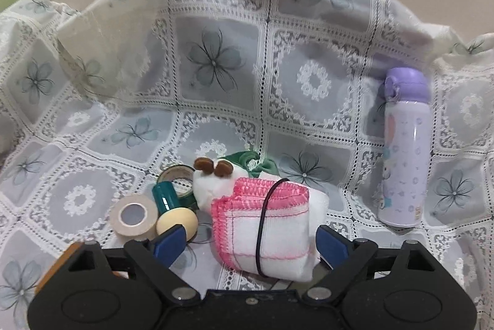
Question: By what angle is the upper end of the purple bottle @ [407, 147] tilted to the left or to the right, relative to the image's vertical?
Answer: 4 degrees right.

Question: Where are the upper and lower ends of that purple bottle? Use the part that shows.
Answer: [407, 67] and [396, 226]

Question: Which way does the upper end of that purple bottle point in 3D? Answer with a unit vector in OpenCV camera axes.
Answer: x=0.01, y=-0.99, z=-0.16

